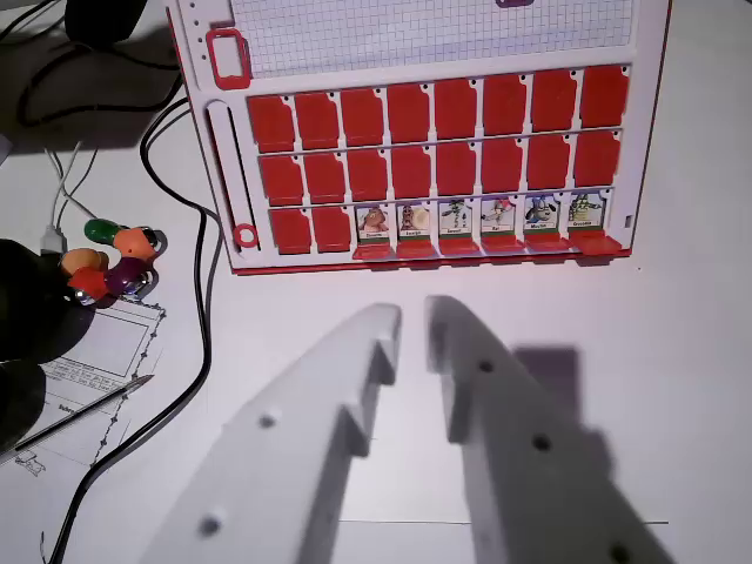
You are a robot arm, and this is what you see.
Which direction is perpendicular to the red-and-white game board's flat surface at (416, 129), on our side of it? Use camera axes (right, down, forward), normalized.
x=-0.04, y=0.45, z=-0.89
